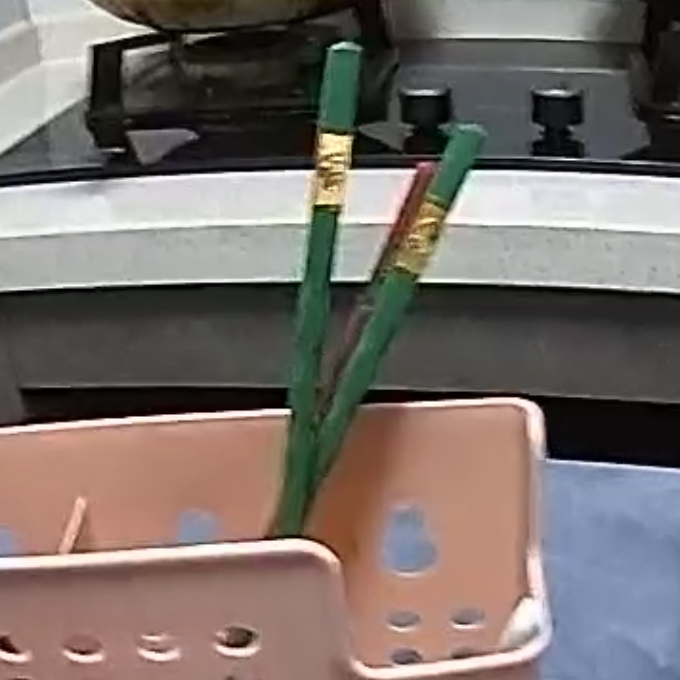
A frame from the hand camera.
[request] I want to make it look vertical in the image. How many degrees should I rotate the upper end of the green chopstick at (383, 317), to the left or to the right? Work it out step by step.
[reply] Ends: upper (471, 123); lower (297, 513)
Result: turn it to the left by 24 deg
